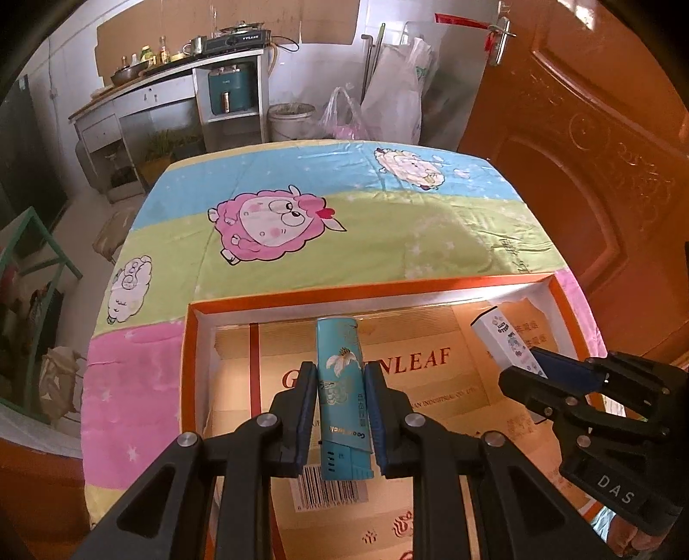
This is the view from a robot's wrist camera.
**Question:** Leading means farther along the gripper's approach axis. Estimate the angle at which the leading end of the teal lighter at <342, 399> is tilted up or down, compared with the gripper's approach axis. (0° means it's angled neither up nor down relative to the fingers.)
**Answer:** 39° up.

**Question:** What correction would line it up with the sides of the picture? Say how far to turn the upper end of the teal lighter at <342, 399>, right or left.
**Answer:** Turn it 5° right.

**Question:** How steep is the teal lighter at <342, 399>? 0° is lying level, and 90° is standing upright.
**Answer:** 3°.

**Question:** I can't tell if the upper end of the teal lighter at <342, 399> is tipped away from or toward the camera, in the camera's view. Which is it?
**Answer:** Away from the camera.

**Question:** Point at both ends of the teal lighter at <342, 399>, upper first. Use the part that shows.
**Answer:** <335, 316> and <349, 480>

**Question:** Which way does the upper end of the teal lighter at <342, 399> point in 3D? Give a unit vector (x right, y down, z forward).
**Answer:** (-0.08, -0.77, 0.64)

